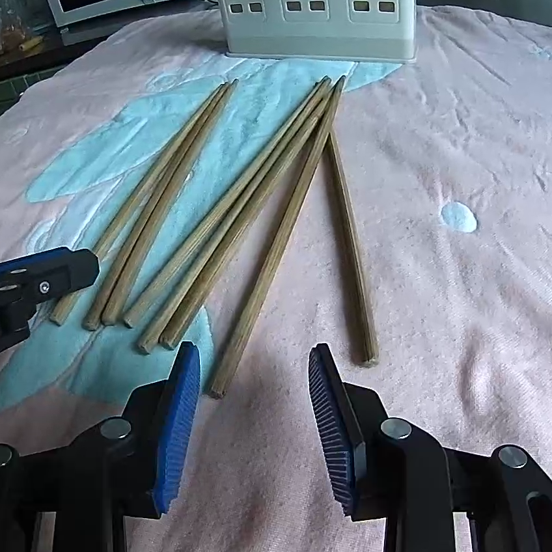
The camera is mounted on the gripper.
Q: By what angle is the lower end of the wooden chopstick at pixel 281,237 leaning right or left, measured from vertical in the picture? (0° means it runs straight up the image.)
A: left by 22°
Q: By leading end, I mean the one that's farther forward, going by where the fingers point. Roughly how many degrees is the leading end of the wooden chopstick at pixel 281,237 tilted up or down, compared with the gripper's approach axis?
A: up by 38°
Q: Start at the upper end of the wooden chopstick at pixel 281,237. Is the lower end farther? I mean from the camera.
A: no
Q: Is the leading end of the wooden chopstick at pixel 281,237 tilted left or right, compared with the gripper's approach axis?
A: right
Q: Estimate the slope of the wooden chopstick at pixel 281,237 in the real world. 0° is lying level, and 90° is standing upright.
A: 2°
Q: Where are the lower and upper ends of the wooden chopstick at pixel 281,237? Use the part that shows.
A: 214,397 and 345,76
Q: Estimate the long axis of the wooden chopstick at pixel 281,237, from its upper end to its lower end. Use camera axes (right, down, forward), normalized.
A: [-0.31, 0.78, -0.55]
